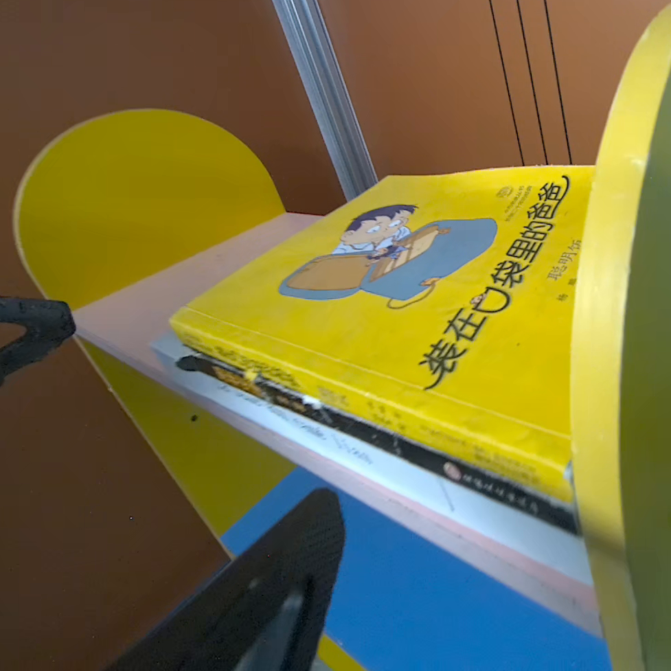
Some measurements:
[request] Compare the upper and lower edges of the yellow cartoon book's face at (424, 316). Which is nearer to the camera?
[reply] Lower.
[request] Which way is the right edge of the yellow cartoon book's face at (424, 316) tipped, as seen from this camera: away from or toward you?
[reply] Toward.
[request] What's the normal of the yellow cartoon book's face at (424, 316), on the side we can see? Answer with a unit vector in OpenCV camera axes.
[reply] (-0.45, -0.75, -0.49)
